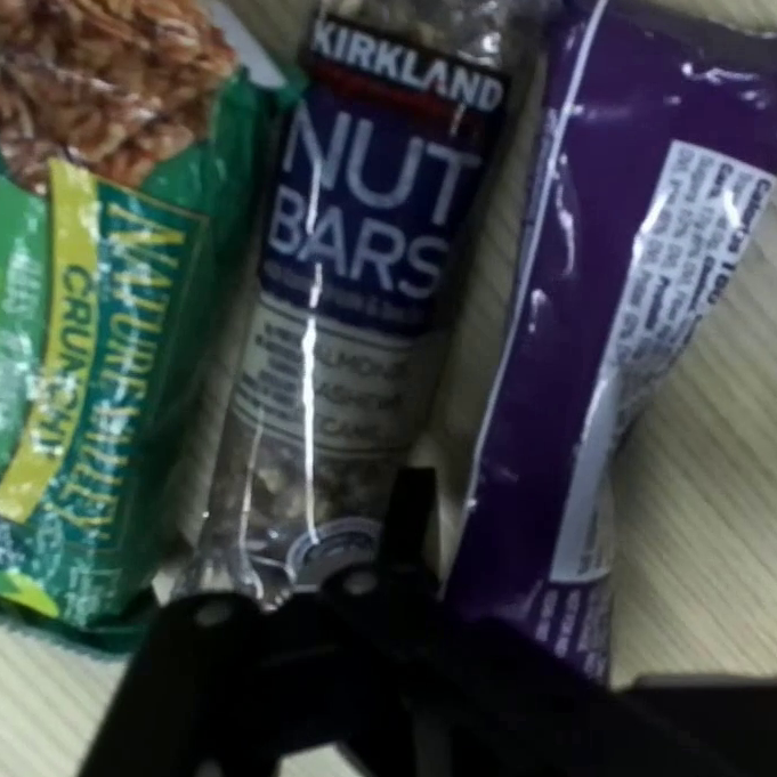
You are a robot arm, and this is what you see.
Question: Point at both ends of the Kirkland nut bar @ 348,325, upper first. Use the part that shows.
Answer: 420,29 and 278,609

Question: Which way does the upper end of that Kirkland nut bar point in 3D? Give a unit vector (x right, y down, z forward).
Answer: x=0.24, y=-0.91, z=-0.34

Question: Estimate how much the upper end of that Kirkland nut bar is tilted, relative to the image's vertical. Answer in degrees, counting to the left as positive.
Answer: -14

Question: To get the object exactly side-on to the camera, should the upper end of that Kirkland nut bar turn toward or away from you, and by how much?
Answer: Turn it away from me by 19 degrees.

